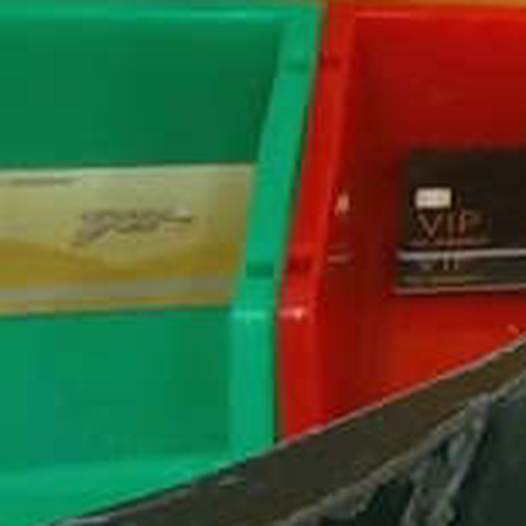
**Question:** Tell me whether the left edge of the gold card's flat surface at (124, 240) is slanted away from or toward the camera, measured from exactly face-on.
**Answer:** away from the camera

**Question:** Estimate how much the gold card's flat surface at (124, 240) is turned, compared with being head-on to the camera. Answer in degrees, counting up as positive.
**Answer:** 40

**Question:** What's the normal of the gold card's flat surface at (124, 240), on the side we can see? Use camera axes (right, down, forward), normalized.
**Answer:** [-0.15, -0.61, -0.78]

